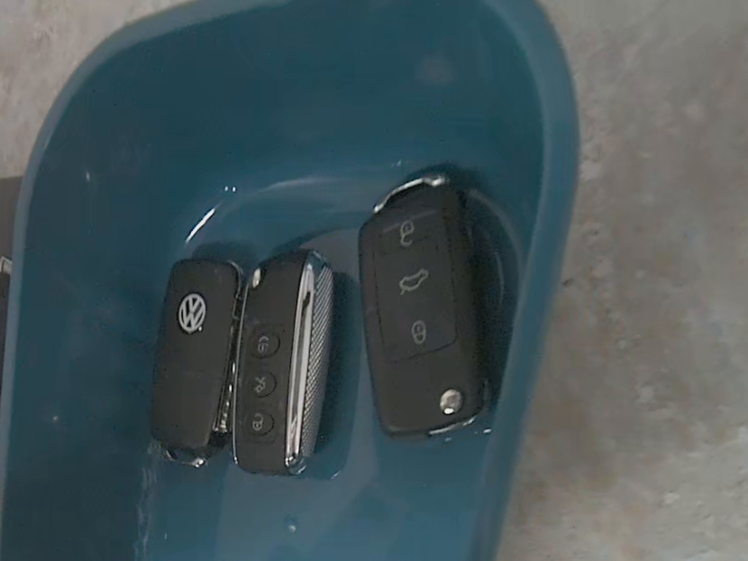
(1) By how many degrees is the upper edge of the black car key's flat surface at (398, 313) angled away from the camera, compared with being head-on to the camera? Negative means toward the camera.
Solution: 13
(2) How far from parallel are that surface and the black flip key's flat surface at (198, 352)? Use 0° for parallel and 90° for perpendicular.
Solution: 1°
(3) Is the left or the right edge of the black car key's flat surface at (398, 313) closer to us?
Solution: right
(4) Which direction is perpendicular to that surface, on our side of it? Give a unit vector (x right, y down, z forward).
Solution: (-0.35, -0.25, -0.90)
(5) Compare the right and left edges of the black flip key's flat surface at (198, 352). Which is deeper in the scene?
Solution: left
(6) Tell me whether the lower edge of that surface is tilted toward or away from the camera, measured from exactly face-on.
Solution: toward
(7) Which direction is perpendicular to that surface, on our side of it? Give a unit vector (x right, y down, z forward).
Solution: (-0.34, -0.26, -0.90)
